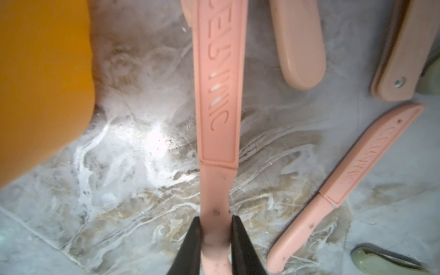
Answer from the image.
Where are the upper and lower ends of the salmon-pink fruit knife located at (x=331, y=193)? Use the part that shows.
(x=410, y=101) and (x=267, y=269)
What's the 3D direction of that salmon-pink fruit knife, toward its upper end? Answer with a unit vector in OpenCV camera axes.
[0.48, -0.83, -0.27]
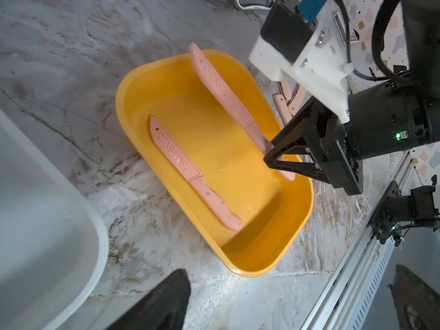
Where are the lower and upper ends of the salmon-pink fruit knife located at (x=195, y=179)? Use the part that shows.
(x=238, y=231) and (x=146, y=119)
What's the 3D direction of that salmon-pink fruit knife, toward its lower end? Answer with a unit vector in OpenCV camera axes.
[0.62, 0.78, 0.01]
